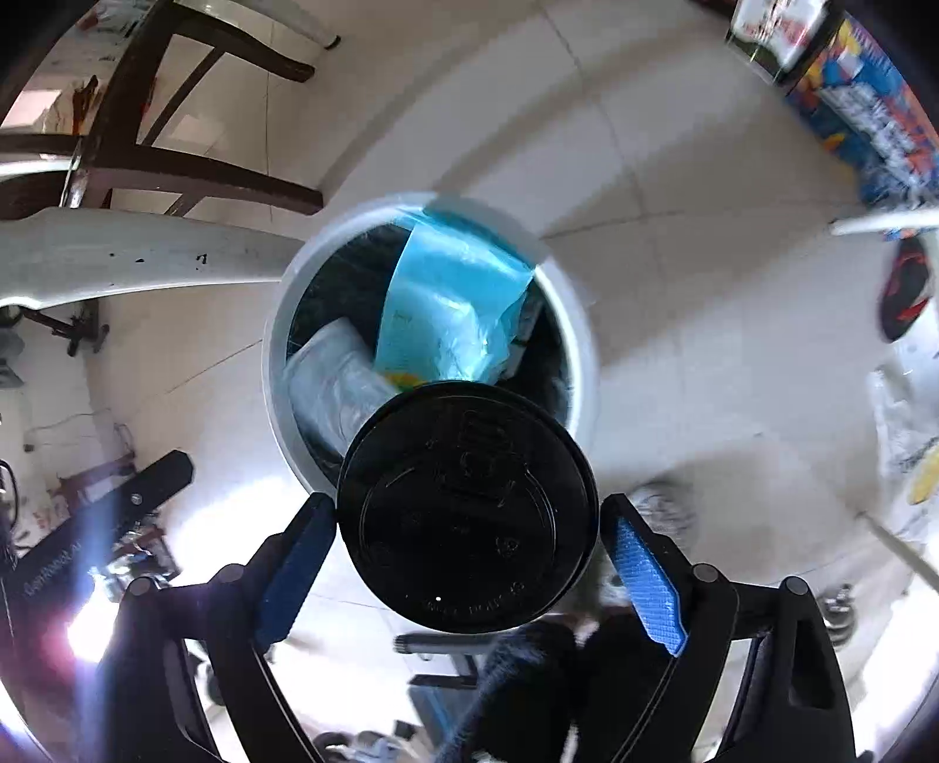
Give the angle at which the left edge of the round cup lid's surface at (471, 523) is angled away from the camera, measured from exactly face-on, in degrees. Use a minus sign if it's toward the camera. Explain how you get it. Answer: Normal (right, down, forward): x=-0.08, y=-0.04, z=-1.00
Result: 5
